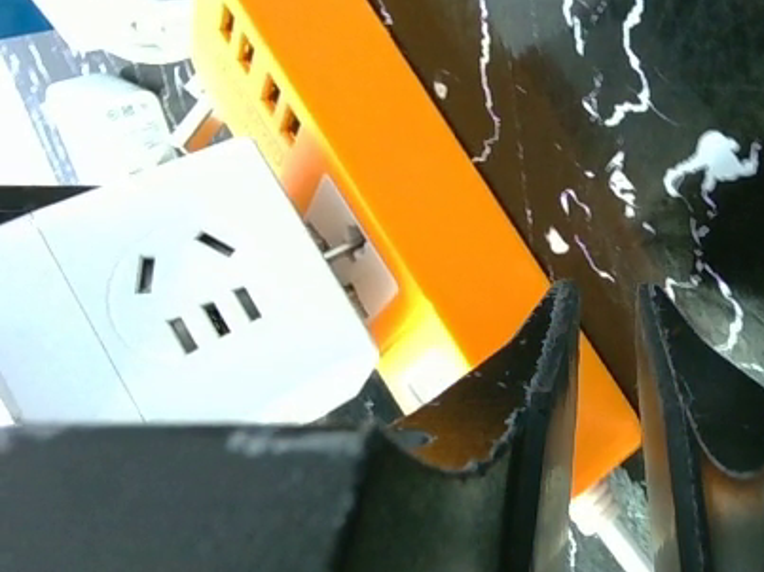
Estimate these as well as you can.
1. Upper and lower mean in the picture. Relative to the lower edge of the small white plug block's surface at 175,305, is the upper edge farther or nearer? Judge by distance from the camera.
farther
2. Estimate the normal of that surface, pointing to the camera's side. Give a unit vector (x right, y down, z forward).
(0.07, -0.25, -0.97)
